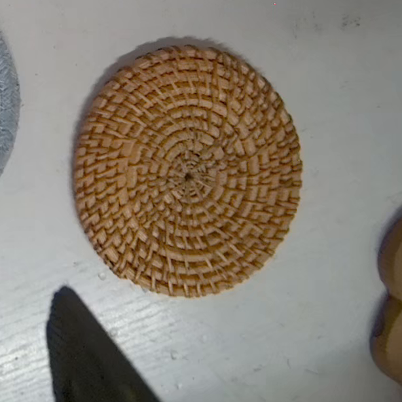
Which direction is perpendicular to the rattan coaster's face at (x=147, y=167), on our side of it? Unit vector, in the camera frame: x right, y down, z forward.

[0.57, 0.26, -0.78]

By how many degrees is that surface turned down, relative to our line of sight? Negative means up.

15

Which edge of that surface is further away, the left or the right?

the right edge

